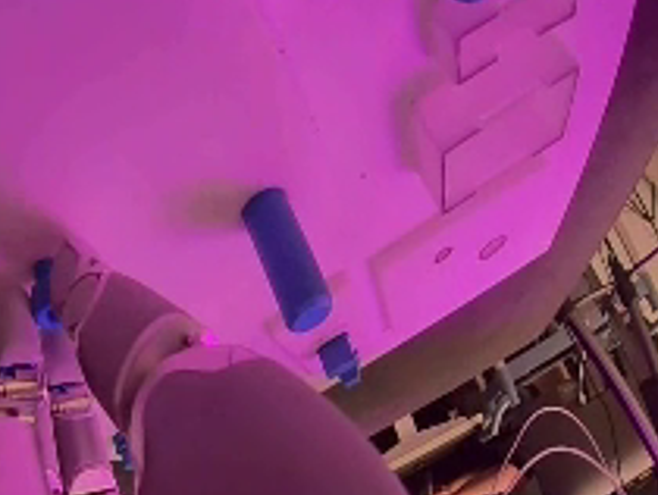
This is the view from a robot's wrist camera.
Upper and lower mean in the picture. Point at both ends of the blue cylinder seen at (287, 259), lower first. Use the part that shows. (315, 326) and (257, 193)
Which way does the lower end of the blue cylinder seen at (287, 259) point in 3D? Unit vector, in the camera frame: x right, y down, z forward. (0.44, 0.73, -0.52)
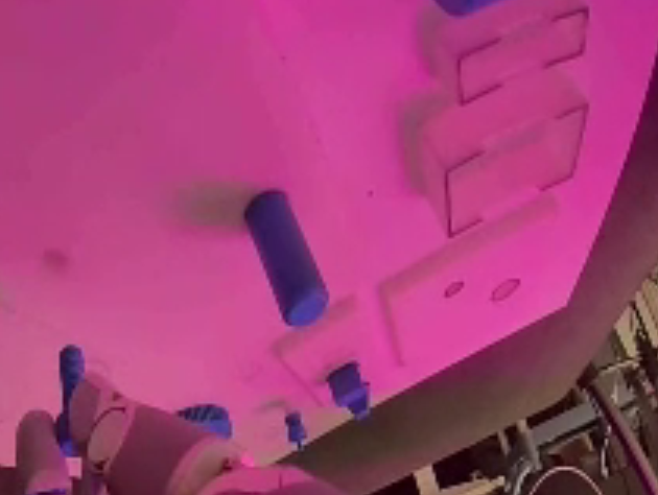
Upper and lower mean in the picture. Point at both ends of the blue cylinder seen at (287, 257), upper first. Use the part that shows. (258, 194) and (313, 321)
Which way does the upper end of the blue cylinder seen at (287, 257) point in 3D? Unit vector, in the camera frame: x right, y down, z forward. (-0.40, -0.69, 0.61)
